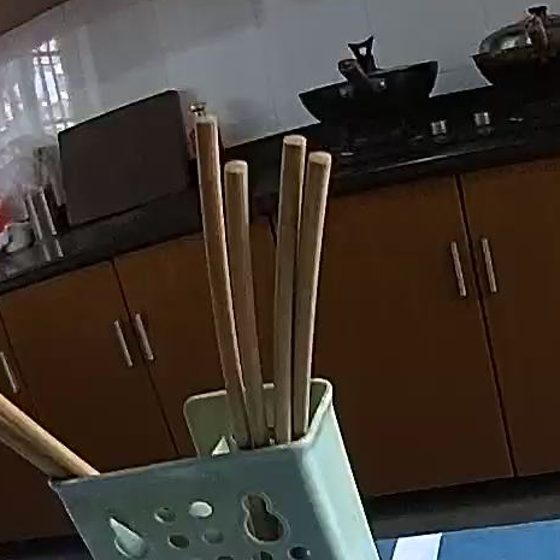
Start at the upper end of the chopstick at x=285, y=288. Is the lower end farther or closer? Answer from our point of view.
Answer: Farther
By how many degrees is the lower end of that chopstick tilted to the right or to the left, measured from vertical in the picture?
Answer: 2 degrees left
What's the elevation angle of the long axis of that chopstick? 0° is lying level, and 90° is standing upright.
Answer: 63 degrees
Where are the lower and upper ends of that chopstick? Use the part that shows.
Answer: x=284, y=442 and x=294, y=135
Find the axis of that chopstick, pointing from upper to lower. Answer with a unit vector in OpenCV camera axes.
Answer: (-0.01, 0.83, 0.56)
